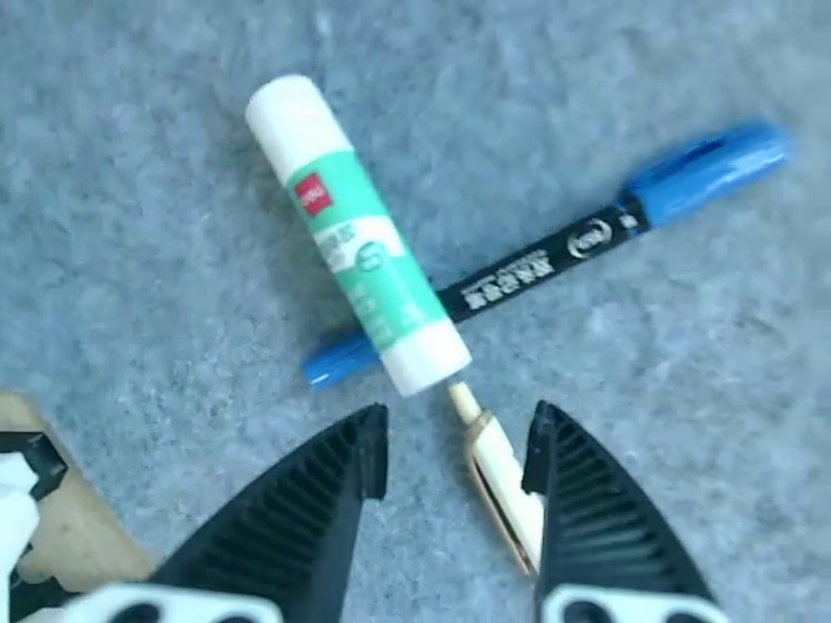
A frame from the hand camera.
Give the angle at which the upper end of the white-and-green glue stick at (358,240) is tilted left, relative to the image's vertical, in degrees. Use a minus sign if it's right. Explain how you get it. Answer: Ends: upper (272,81); lower (435,383)
Result: 28
